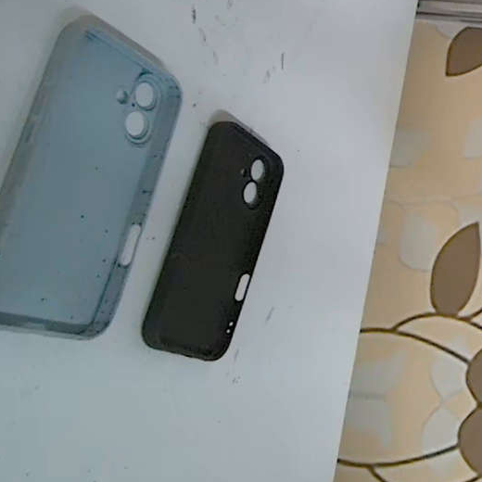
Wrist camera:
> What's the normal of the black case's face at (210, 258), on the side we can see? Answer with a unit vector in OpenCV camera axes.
x=0.83, y=0.09, z=-0.56
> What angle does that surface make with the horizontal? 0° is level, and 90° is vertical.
0 degrees.
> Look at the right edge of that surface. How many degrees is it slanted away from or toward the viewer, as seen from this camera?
54 degrees away.
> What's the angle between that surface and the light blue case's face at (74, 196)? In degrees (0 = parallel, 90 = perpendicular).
0 degrees.
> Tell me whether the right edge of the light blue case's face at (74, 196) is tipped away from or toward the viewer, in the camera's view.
Away.
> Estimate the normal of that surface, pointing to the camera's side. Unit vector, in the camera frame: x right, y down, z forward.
x=0.83, y=0.09, z=-0.56
